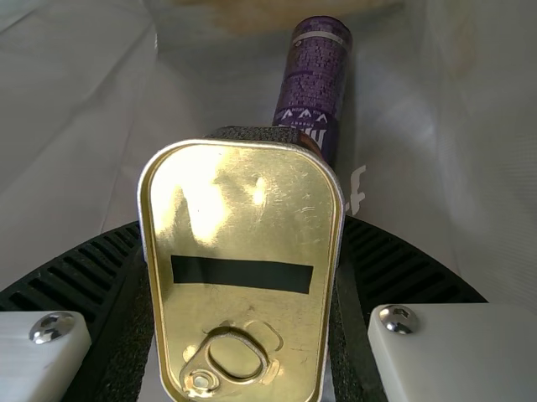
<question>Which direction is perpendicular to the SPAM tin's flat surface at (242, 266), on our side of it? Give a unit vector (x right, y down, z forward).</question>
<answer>[-0.06, 0.24, -0.97]</answer>
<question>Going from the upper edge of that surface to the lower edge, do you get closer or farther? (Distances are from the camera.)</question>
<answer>farther</answer>
